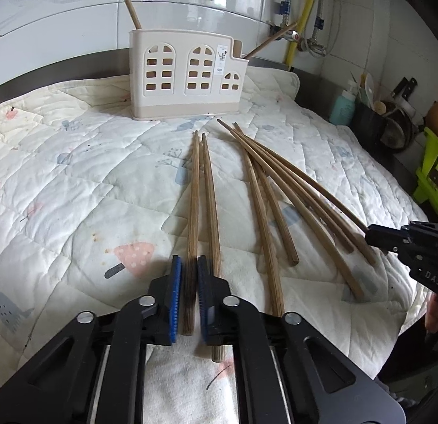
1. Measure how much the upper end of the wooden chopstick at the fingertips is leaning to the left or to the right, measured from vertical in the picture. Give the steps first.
Ends: upper 197,131; lower 187,335
Result: 3 deg right
